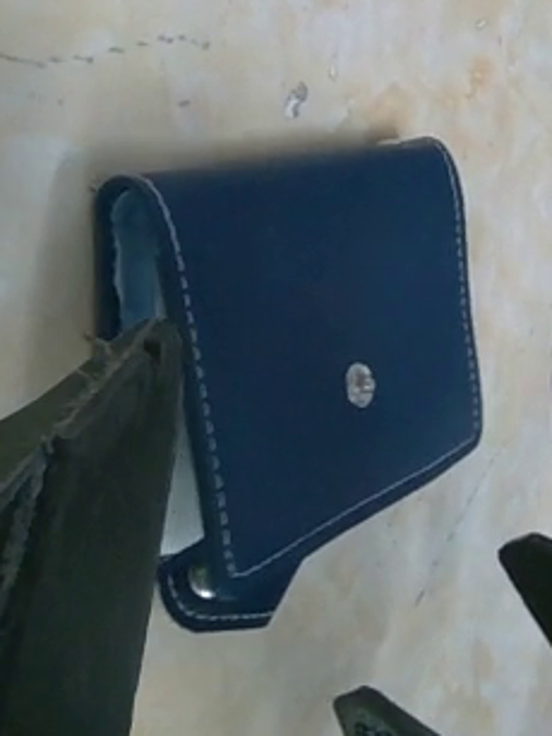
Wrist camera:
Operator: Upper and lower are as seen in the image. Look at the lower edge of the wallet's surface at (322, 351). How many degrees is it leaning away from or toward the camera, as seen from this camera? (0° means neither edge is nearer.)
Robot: 3 deg toward
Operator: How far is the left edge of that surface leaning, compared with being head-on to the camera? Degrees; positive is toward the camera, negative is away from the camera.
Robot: 54
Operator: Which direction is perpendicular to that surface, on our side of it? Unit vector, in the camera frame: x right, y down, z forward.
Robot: [0.79, -0.02, -0.62]
